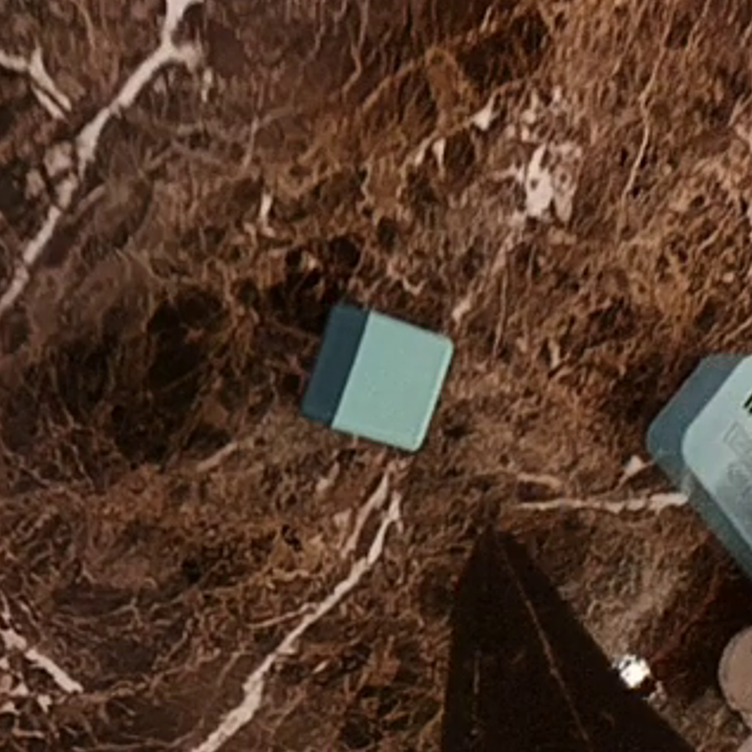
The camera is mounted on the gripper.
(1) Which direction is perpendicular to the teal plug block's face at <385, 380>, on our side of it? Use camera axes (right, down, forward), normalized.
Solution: [0.21, 0.04, -0.98]
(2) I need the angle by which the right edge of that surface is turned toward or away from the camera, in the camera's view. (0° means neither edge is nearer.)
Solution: Away by 13°.
